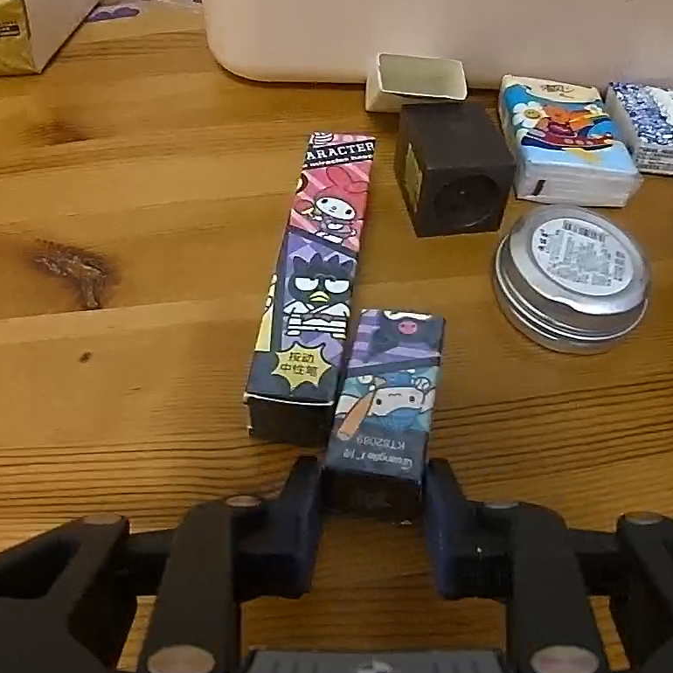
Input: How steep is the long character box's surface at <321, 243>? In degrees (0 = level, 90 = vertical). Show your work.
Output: Normal (right, down, forward): (0.03, -0.59, -0.81)
Up: (0.03, -0.59, -0.80)
Result: 1 degree.
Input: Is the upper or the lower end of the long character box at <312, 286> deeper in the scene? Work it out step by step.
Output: Ends: upper <346, 131>; lower <280, 442>
Axis, lower to upper (right, down, forward): (0.13, -0.79, 0.61)
Result: The upper end.
